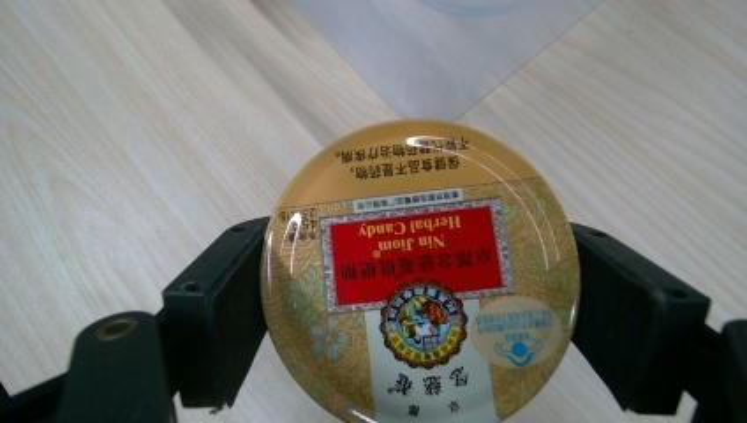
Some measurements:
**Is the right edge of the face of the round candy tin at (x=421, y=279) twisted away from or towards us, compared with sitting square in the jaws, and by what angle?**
2 deg towards

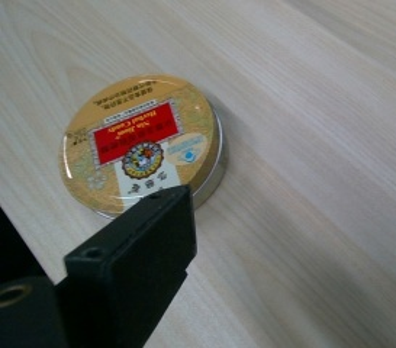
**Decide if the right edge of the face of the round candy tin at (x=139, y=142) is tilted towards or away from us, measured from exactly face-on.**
towards

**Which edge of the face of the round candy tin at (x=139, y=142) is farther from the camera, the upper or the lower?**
upper

